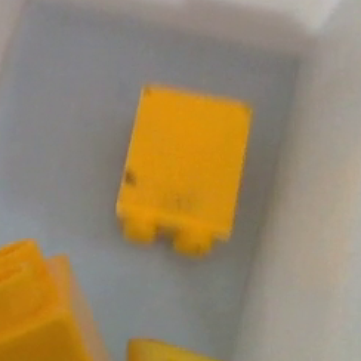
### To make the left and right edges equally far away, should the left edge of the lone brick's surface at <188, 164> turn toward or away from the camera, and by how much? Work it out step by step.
Normal (right, down, forward): x=0.12, y=-0.15, z=-0.98
Result: Turn it away from the camera by 8 degrees.

